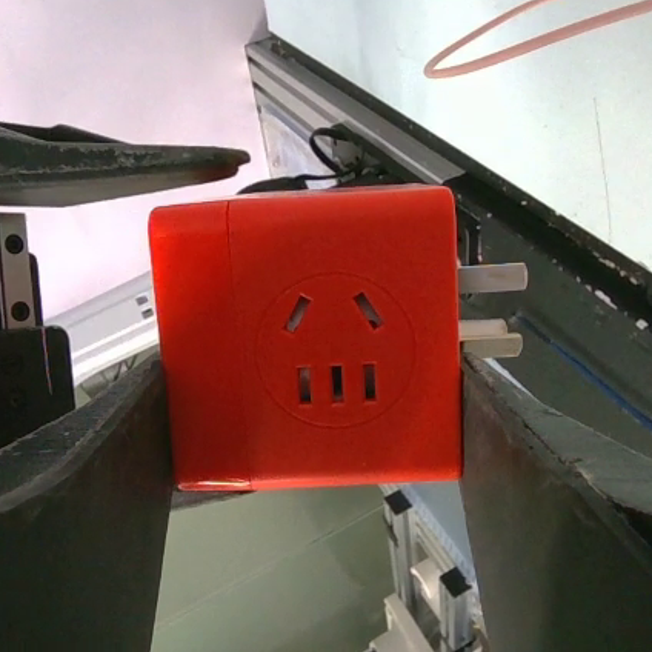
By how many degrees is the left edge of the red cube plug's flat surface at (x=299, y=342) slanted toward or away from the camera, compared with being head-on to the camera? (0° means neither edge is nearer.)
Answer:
Away by 4 degrees.
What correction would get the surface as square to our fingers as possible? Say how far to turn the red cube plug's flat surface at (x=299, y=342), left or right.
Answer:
Turn it right by 2 degrees.
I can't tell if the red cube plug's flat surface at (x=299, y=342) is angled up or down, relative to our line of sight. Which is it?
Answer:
Down.
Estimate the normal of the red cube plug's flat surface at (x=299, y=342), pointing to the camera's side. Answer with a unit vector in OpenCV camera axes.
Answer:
(-0.02, 0.15, -0.99)
